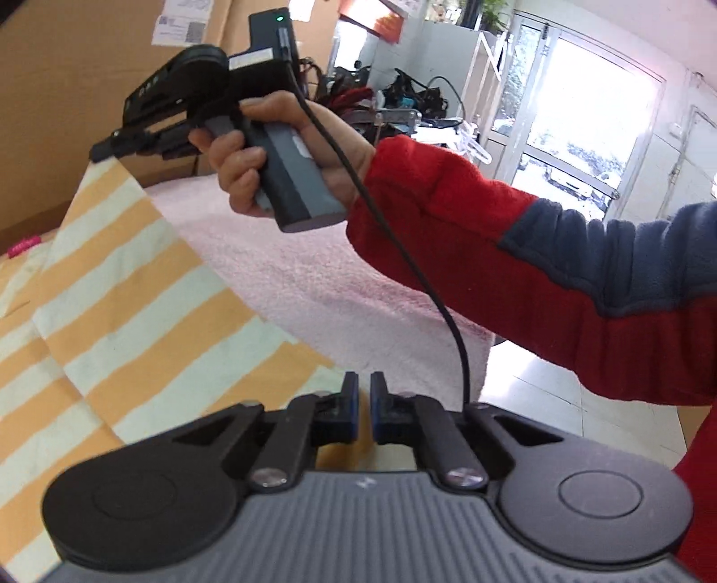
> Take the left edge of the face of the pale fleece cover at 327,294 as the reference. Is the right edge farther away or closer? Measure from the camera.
farther away
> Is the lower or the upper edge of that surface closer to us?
lower
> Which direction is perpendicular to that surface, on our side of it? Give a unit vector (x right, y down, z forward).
(0.22, -0.81, -0.55)
